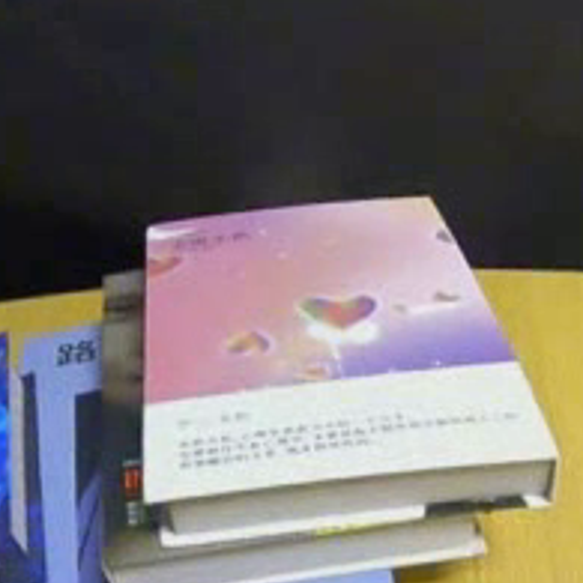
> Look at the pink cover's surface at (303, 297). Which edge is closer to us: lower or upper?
The lower edge
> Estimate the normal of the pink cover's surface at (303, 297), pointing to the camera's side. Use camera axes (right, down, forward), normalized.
[-0.08, -0.85, -0.53]
